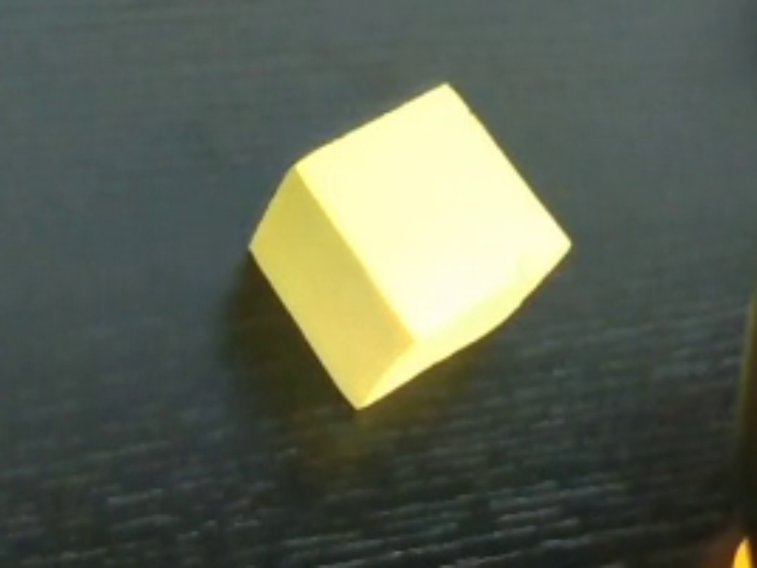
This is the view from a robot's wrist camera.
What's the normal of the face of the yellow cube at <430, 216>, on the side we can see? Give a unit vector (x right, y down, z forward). [0.25, -0.39, -0.89]
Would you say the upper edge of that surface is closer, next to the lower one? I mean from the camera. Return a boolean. False
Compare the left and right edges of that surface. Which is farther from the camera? Right
